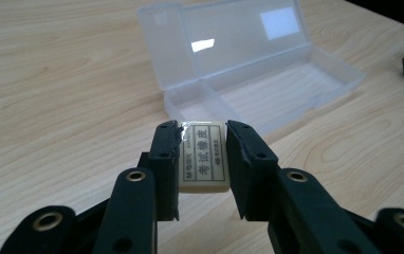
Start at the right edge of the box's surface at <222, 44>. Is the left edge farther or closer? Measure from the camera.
Closer.
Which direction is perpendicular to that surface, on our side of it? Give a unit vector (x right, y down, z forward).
x=0.52, y=0.00, z=-0.85
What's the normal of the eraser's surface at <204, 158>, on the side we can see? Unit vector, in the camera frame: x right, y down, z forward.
x=0.19, y=-0.56, z=-0.81
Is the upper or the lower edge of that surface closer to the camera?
Lower.
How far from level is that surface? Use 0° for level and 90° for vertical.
7 degrees.
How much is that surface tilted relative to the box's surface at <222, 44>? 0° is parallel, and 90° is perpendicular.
38 degrees.
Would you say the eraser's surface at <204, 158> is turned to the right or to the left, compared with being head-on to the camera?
Right.
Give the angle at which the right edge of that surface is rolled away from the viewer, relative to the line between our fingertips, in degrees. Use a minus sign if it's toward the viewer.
6
